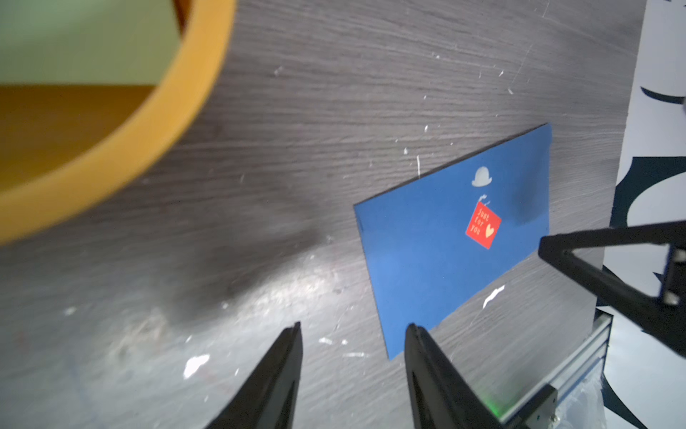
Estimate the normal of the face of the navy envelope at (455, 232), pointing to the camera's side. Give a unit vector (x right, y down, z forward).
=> [0.46, 0.18, -0.87]
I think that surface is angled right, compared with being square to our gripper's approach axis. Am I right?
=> Yes.
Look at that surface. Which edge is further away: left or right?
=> Right.
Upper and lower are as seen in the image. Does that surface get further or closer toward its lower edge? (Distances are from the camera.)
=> Further.
